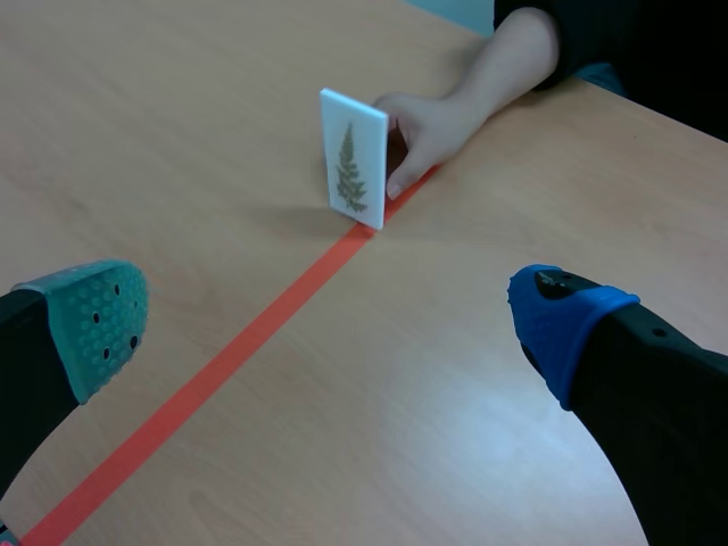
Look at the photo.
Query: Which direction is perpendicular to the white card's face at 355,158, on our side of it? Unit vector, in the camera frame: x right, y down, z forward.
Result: (-0.50, 0.68, -0.54)
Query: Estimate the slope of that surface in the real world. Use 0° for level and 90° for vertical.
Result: 86°
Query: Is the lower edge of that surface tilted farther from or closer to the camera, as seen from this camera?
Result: farther
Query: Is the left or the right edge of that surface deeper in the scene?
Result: left
